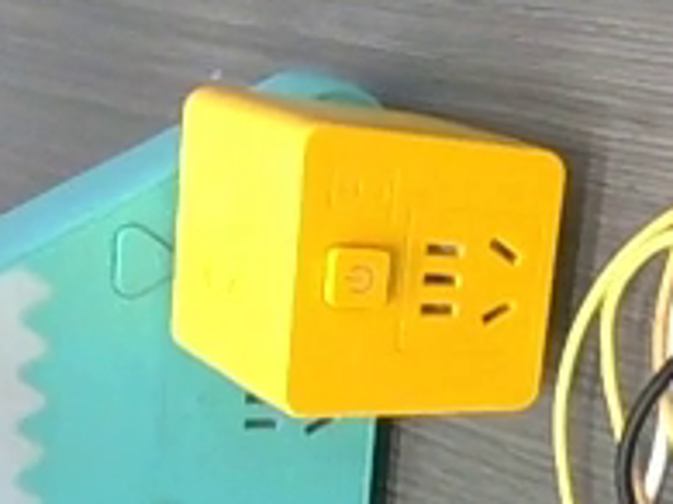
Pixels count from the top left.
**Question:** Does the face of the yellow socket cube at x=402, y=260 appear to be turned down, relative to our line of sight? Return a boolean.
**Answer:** true

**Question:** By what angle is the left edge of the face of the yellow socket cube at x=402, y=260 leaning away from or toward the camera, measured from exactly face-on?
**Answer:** 26 degrees toward

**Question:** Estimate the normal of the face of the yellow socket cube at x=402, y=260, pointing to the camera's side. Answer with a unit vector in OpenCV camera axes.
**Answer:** [0.40, 0.24, -0.89]

